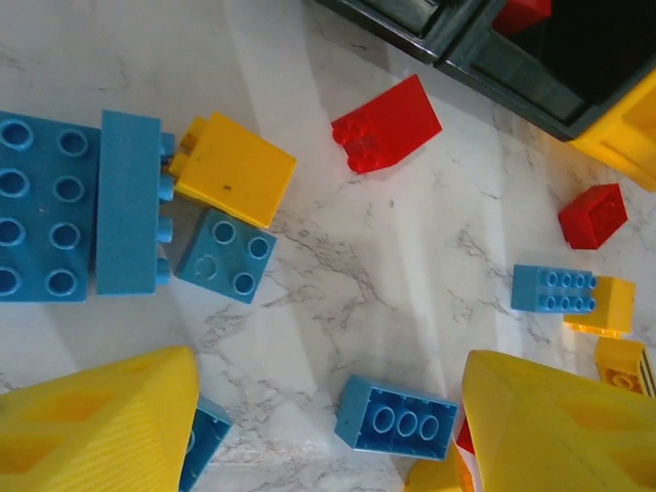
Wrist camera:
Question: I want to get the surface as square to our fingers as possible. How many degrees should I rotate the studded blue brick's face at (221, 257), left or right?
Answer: Turn it left by 29°

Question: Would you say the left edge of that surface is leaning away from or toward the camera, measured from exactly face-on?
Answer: Toward

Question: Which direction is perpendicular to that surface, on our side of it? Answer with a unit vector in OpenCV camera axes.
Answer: (0.44, 0.07, -0.89)

